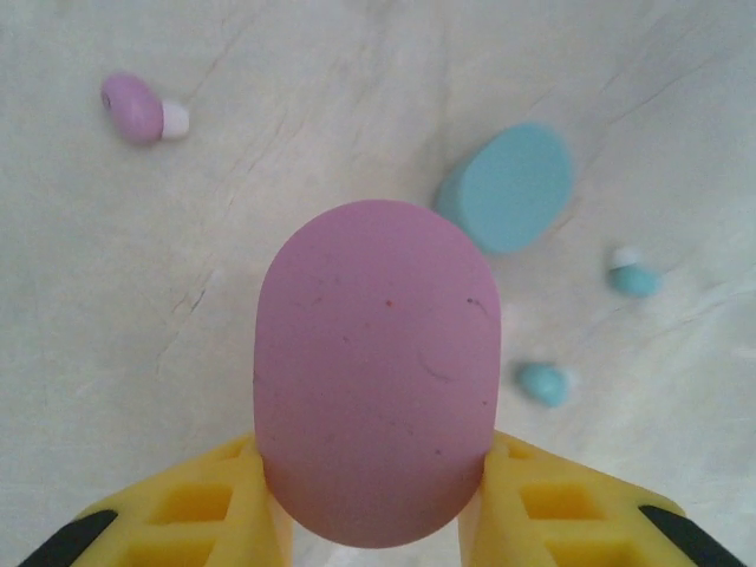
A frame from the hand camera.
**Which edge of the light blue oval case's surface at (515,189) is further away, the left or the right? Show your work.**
Normal (right, down, forward): (0.35, -0.03, -0.94)
Result: right

